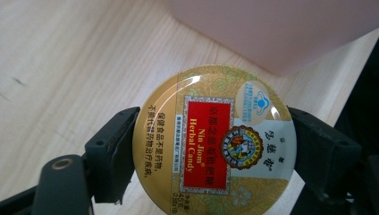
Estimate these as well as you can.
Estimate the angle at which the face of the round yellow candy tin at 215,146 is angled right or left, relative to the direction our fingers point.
1° left
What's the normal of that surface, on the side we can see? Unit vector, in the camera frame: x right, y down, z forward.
[-0.02, -0.05, -1.00]
